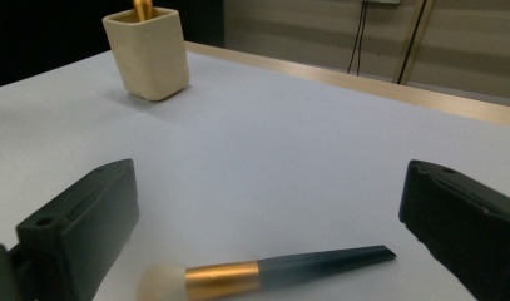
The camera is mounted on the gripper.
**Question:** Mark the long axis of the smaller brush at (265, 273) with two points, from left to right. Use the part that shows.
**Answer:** (138, 289) and (395, 255)

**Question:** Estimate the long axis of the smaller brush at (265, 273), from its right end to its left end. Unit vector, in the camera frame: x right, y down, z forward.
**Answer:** x=-0.98, y=0.06, z=-0.20

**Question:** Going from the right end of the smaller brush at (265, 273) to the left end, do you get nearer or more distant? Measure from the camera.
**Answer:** nearer

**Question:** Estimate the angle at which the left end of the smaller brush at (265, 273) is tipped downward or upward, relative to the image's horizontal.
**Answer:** down by 8°

